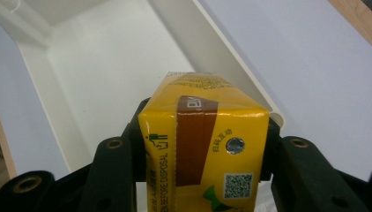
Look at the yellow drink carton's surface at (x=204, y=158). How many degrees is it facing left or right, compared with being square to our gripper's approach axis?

0°

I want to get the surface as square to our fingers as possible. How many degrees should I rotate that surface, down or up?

turn it 4° down

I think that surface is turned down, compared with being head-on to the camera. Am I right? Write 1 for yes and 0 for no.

1

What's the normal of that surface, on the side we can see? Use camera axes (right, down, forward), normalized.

[0.01, 0.25, -0.97]

